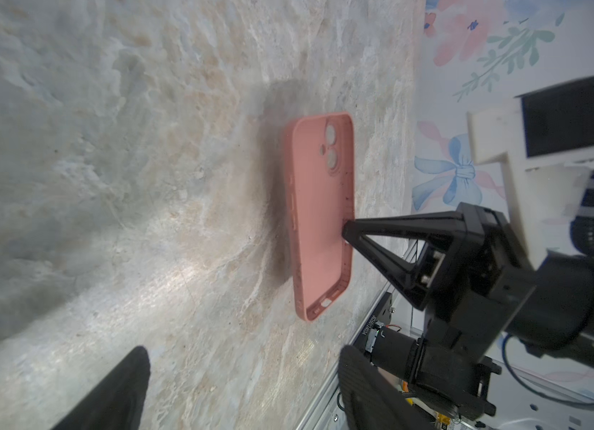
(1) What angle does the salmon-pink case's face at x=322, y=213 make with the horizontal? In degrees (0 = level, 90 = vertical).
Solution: 2°
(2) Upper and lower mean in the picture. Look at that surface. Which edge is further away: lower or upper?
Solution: lower
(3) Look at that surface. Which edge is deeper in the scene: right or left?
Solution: right
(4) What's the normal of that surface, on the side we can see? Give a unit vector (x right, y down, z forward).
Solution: x=0.80, y=0.14, z=-0.58
